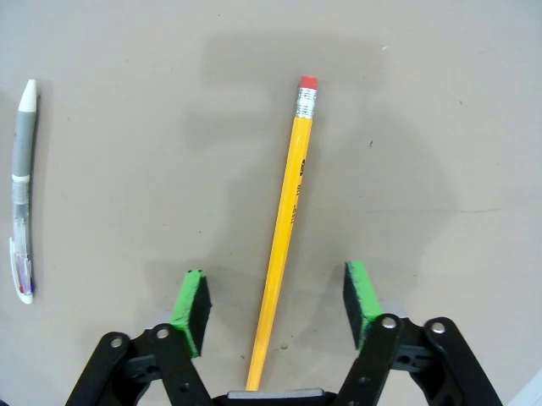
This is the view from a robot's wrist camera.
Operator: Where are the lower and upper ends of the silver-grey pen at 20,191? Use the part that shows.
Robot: 27,304 and 35,80
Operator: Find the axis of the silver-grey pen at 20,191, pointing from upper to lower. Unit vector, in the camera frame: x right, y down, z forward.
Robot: (-0.36, 0.88, 0.31)
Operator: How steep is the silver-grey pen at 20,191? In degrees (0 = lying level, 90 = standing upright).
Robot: 1 degree.
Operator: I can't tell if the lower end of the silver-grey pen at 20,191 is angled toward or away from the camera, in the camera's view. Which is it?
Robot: Away from the camera.
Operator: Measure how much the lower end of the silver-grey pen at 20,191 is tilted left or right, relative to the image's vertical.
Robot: Left by 2 degrees.
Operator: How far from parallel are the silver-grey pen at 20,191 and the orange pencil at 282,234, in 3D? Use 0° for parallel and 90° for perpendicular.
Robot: 12 degrees.
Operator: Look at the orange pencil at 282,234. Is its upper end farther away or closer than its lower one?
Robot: Closer.
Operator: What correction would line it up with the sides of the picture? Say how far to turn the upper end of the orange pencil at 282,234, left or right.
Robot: Turn it left by 11 degrees.
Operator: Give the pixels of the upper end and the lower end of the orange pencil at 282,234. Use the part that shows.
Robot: 310,76 and 251,391
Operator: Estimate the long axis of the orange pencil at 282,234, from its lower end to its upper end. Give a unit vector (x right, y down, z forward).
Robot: (0.15, -0.94, -0.31)
